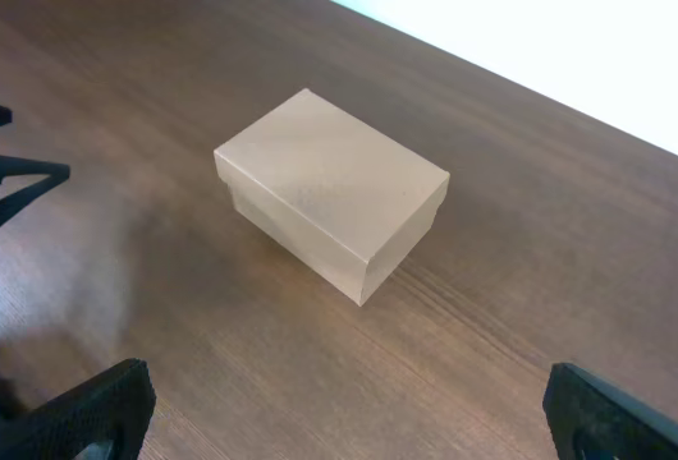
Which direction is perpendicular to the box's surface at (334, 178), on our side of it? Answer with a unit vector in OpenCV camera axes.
(0.03, -0.56, -0.83)
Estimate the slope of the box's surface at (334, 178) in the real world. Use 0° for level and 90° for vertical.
1 deg
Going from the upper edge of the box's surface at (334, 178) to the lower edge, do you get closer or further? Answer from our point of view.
closer
